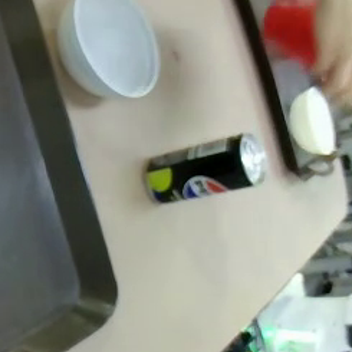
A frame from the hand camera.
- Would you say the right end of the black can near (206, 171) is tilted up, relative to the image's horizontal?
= yes
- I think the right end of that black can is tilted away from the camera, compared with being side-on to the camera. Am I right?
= no
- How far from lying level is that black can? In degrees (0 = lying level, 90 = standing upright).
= 89°
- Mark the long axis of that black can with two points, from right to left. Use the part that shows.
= (266, 157) and (146, 184)
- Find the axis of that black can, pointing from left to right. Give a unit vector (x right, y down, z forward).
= (0.81, -0.19, -0.55)
